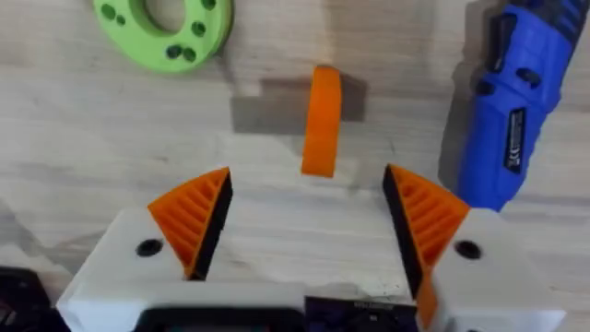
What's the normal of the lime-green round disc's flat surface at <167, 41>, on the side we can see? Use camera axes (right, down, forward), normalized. (-0.08, 0.50, -0.86)
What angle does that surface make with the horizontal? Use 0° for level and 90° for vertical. 1°
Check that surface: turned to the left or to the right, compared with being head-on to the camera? left
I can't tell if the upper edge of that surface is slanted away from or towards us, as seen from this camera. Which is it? towards
